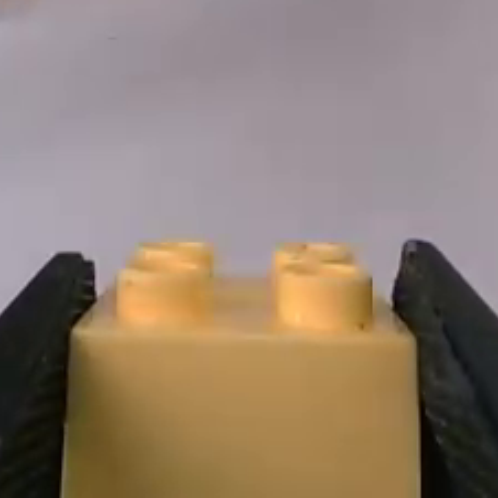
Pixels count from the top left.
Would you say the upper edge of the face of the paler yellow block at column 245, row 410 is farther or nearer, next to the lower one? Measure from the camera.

nearer

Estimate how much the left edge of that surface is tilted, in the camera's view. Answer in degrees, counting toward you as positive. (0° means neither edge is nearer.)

1

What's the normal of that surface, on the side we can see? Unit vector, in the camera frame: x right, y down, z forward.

[0.02, 0.16, -0.99]

